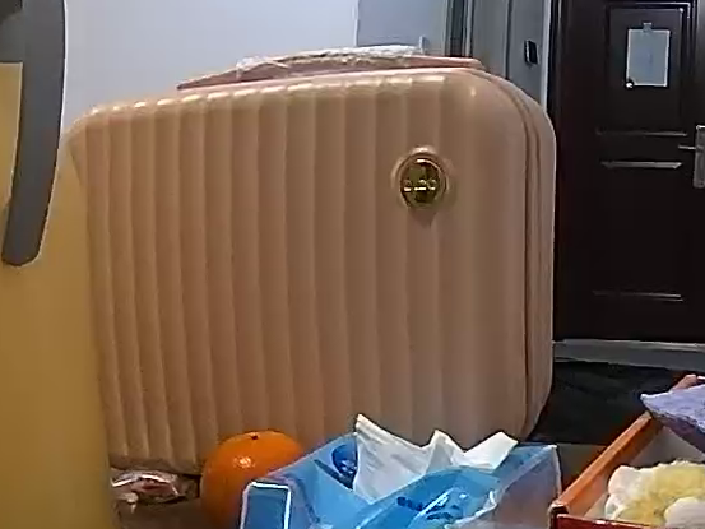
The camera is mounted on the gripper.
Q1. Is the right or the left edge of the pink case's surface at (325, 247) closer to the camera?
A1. Right

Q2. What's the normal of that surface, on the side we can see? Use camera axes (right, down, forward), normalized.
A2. x=-0.38, y=0.10, z=-0.92

